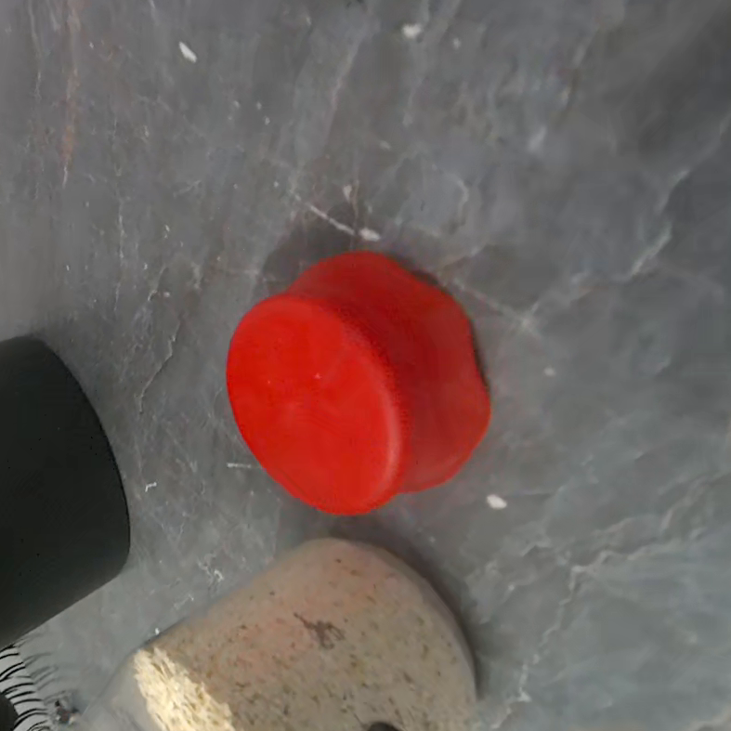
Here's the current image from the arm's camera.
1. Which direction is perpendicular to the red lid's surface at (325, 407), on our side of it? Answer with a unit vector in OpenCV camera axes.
(-0.60, 0.35, -0.72)
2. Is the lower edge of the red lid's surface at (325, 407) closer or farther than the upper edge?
Farther
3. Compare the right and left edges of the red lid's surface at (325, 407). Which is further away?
The left edge
